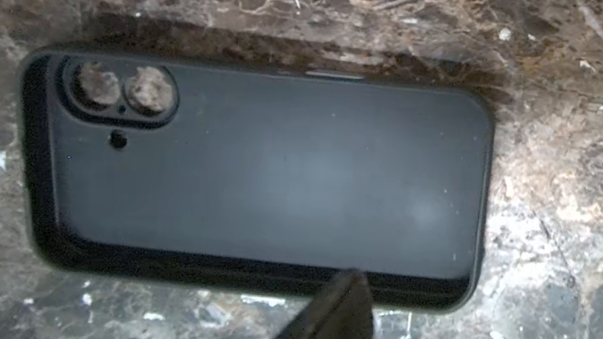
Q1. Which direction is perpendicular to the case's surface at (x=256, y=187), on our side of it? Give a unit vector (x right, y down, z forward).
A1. x=-0.45, y=0.36, z=-0.82

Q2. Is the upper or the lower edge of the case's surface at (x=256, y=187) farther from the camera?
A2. lower

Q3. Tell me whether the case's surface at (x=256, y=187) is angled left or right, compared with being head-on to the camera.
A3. left

